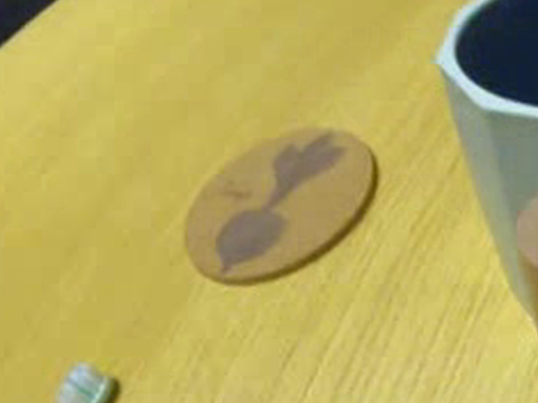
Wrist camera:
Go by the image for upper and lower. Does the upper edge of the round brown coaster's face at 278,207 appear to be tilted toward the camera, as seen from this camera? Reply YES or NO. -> NO
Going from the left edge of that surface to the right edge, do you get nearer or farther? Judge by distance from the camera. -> nearer
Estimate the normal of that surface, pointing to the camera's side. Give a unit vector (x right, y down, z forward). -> [-0.41, -0.68, -0.61]
